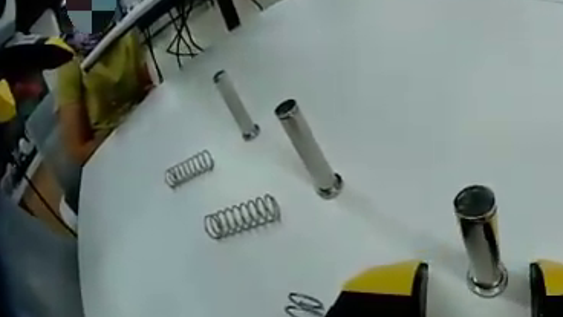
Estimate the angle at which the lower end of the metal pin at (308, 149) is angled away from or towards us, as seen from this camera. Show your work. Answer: Ends: lower (336, 196); upper (283, 102)
Axis, upper to lower (right, down, forward): [0.46, 0.68, 0.57]
Result: Away by 37 degrees
